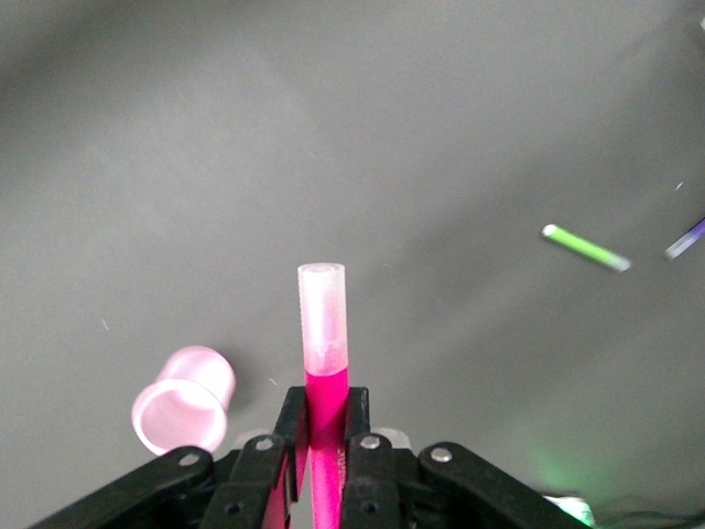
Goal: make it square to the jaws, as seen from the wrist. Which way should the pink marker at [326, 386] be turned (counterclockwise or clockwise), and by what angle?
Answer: 0 deg
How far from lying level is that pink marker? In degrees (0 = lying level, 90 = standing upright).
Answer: 9 deg
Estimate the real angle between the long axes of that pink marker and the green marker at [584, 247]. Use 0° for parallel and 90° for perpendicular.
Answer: 67 deg
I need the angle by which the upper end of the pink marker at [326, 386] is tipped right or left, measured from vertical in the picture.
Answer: 2 deg left
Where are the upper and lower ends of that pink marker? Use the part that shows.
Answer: [323, 263] and [330, 528]
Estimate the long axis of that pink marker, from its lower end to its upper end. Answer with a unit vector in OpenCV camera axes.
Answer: x=-0.02, y=-1.00, z=-0.06
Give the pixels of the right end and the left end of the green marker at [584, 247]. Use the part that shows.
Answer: [629, 268] and [543, 228]
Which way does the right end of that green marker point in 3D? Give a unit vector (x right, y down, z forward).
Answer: x=0.91, y=0.36, z=0.19
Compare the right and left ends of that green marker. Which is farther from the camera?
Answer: Right
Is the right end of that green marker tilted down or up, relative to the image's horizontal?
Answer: Down
